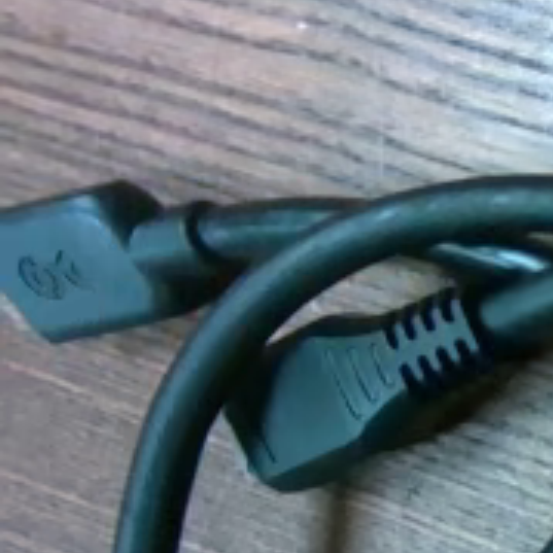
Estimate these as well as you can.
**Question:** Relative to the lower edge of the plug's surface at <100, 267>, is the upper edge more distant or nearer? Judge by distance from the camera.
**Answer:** nearer

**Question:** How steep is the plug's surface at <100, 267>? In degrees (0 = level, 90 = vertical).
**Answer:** 16 degrees

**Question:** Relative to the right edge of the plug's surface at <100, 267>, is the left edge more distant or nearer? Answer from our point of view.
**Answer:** more distant

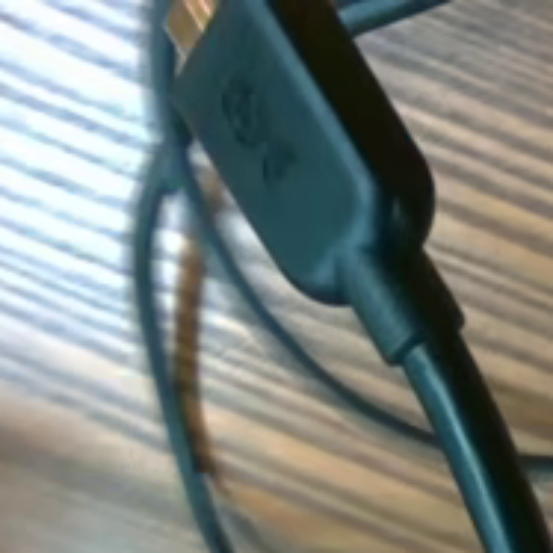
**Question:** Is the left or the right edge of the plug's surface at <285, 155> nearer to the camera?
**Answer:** right

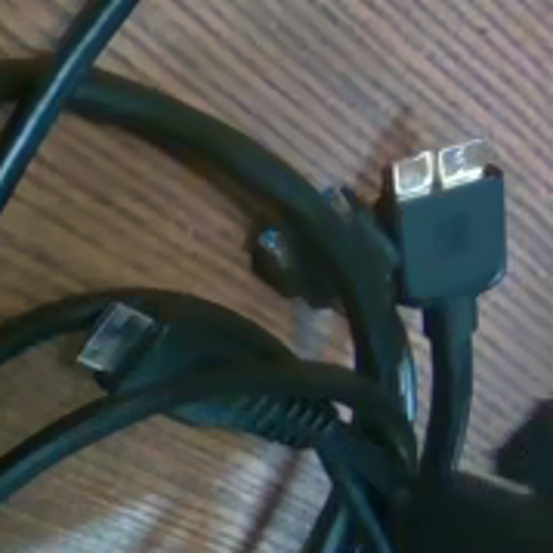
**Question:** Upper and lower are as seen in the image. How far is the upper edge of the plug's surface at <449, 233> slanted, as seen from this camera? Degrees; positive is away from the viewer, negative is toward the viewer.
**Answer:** -3

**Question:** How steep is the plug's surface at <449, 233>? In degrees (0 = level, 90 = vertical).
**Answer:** 26 degrees

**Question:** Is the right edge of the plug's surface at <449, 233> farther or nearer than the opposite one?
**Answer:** farther

